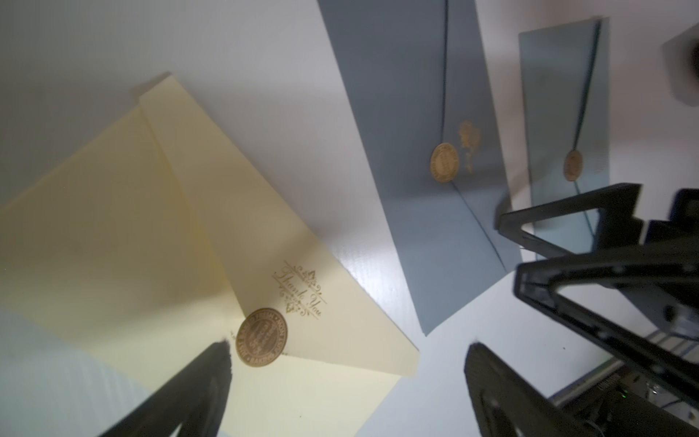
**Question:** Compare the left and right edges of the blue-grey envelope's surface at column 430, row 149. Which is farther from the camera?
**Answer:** right

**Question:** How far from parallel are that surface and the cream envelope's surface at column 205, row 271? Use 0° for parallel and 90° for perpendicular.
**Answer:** 1°

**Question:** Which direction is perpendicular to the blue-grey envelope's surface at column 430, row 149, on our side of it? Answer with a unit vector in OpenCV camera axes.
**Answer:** x=0.36, y=0.14, z=-0.92

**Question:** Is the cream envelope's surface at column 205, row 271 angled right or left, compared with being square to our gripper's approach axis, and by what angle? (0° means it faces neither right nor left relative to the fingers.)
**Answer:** 21° right

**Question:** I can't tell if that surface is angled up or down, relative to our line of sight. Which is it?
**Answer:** down

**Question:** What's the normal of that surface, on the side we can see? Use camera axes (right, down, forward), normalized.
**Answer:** x=0.35, y=0.15, z=-0.92

